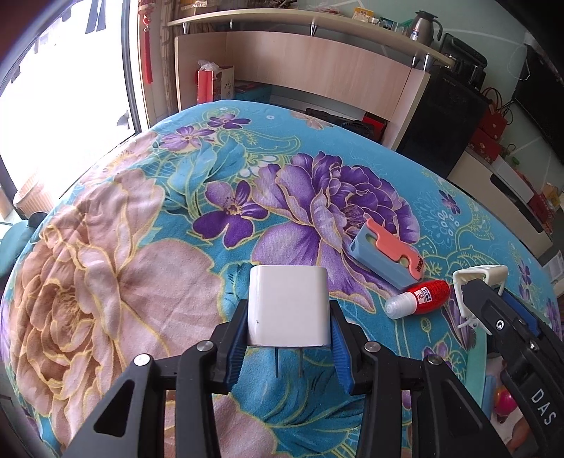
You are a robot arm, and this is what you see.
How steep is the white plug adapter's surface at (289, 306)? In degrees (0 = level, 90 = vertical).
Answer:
10 deg
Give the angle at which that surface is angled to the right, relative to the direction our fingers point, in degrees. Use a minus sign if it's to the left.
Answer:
0
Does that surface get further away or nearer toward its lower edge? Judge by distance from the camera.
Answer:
nearer
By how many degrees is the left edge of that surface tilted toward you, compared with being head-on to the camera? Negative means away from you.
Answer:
1
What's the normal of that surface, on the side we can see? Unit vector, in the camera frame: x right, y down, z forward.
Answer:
(-0.01, -0.55, -0.83)
